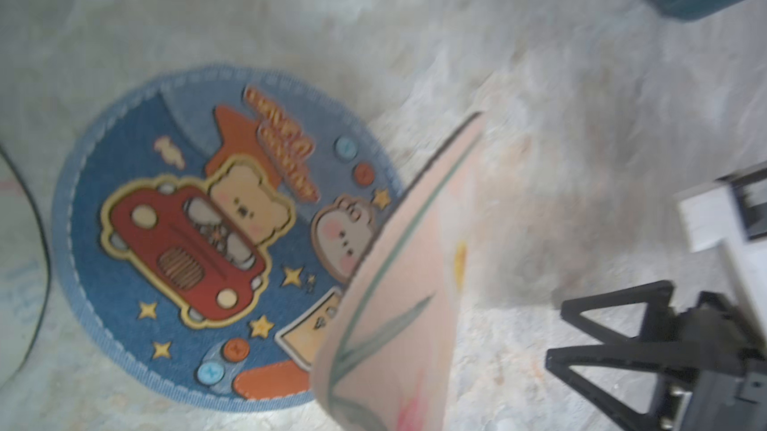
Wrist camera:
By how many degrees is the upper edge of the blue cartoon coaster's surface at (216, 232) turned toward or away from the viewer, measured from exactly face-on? Toward by 3°.
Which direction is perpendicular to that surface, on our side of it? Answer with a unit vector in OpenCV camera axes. (0.29, 0.00, -0.96)
